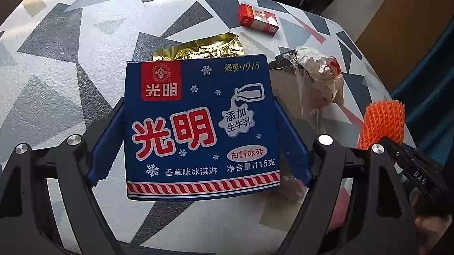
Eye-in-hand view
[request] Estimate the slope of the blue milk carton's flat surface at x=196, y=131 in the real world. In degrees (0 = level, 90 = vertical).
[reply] 28°.
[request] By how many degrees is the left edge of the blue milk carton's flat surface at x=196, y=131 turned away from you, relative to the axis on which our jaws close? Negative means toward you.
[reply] 1
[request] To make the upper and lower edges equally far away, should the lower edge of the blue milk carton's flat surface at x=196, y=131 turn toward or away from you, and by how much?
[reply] 0°.
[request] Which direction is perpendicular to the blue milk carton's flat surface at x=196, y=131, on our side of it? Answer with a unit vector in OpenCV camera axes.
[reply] [0.14, -0.01, -0.99]
